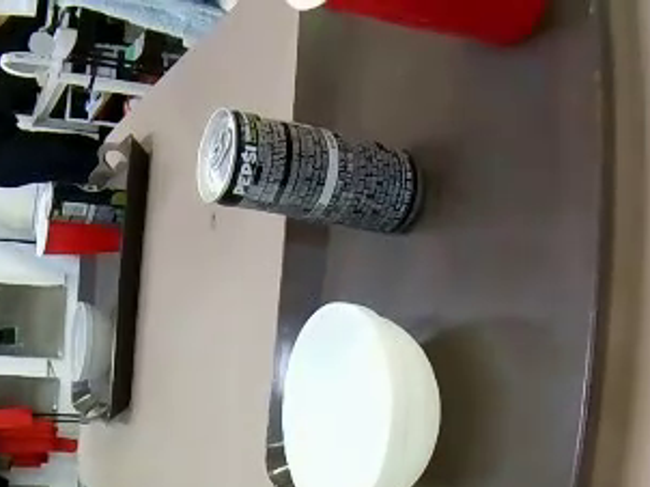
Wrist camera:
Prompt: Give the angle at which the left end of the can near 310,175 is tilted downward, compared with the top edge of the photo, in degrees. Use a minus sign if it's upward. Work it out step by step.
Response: Ends: left 198,152; right 421,202
Result: -13

